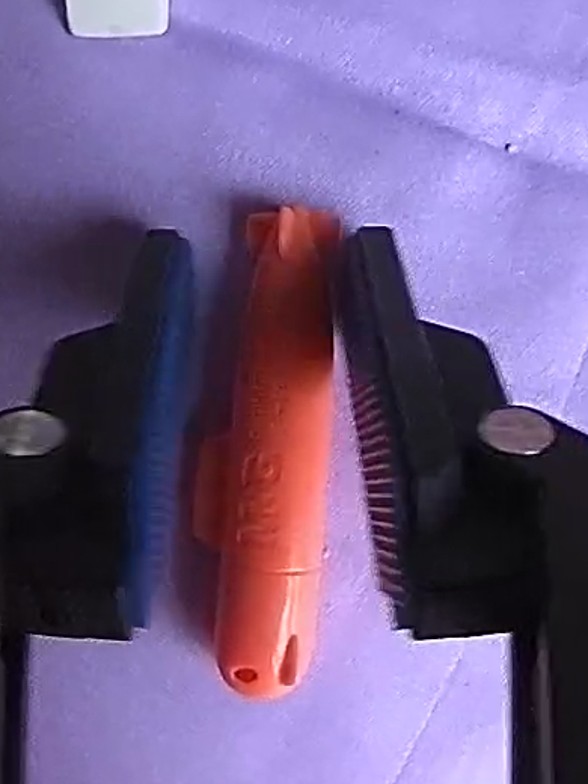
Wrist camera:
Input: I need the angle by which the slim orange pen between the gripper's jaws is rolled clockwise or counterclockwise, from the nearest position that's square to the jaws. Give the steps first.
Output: Ends: upper (301, 207); lower (252, 698)
Axis, lower to upper (right, down, forward): [0.09, -0.99, 0.05]
Fingers: [-0.03, -0.62, 0.79]
Result: 7° clockwise
